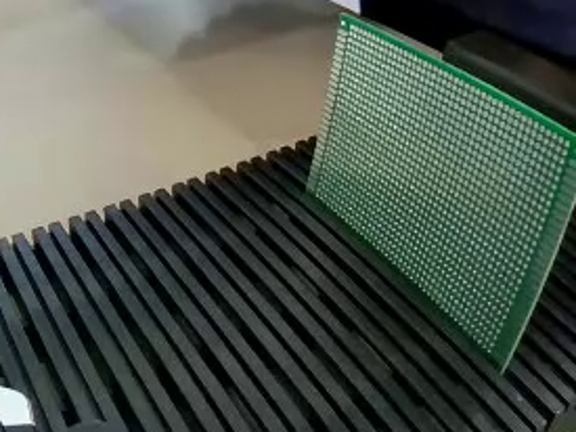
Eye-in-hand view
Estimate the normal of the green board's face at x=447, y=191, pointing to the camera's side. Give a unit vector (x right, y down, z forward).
x=-0.81, y=0.13, z=-0.58
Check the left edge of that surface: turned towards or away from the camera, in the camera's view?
away
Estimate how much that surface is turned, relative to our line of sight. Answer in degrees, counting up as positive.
-10
